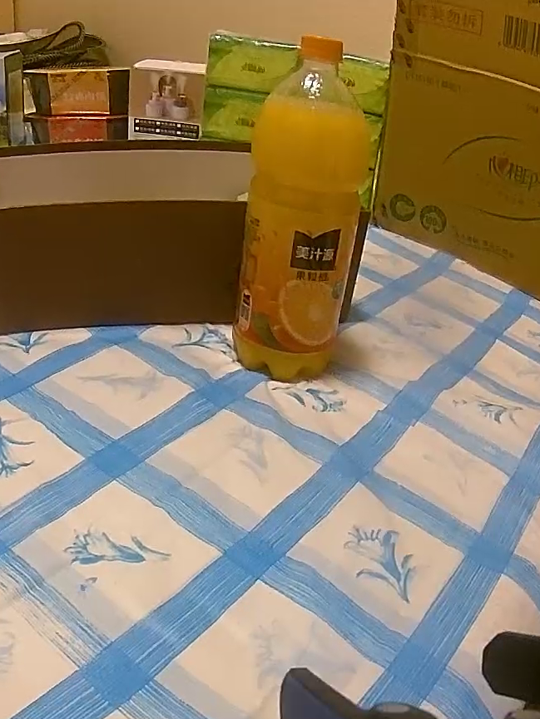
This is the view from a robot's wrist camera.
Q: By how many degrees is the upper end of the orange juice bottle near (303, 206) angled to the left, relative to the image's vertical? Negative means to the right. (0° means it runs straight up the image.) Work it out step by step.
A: Ends: upper (320, 37); lower (277, 379)
Result: -7
